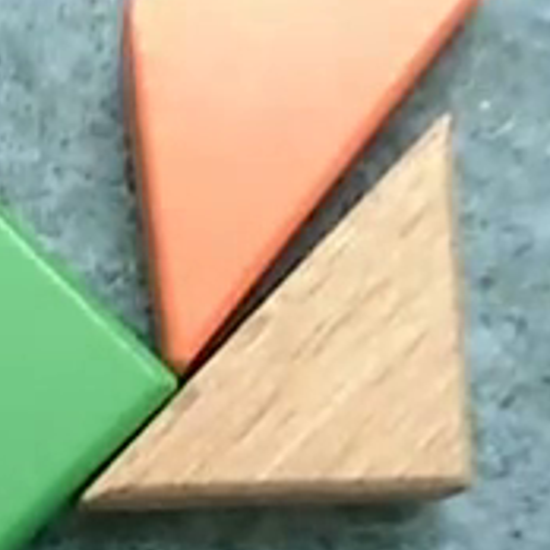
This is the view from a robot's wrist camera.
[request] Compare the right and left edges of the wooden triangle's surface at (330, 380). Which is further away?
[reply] right
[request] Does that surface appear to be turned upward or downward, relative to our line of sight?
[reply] up
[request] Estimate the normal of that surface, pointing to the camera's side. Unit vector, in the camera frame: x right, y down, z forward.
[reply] x=0.19, y=-0.33, z=-0.92
